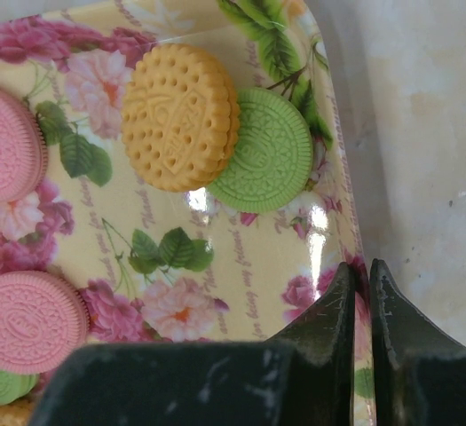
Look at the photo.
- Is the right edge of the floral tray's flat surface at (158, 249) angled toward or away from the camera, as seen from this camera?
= Toward the camera
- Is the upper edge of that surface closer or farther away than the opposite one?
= Closer
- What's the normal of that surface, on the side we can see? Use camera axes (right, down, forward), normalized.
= x=-0.41, y=0.23, z=-0.88
